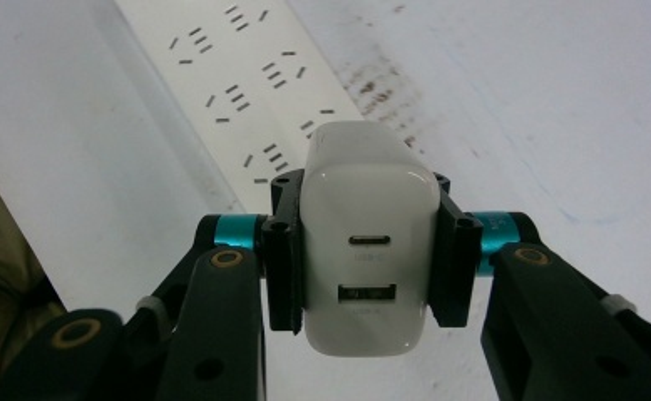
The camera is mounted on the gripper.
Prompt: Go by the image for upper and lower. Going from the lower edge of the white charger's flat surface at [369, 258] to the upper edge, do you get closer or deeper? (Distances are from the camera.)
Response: Closer.

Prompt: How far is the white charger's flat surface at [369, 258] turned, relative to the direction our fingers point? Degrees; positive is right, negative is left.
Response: 1

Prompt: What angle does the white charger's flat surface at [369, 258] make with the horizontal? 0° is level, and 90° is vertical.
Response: 21°.

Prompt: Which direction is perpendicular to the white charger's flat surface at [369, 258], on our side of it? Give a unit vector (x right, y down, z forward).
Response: x=0.03, y=0.27, z=-0.96

